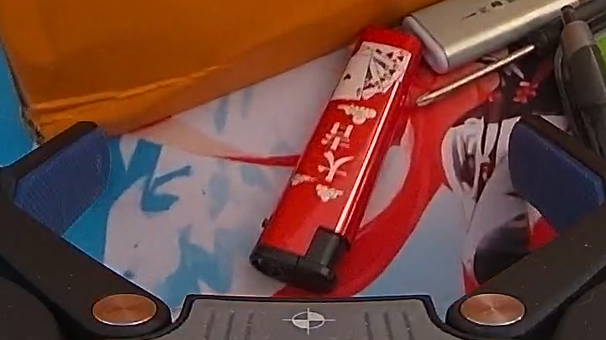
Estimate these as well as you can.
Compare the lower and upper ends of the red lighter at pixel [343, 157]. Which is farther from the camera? Upper
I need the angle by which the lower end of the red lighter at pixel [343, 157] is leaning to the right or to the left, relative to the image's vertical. 23 degrees left
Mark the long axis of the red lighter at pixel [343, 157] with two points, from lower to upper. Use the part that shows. [287, 284] and [396, 28]
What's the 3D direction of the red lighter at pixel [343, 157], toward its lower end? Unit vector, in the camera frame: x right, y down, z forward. [-0.36, 0.77, -0.52]
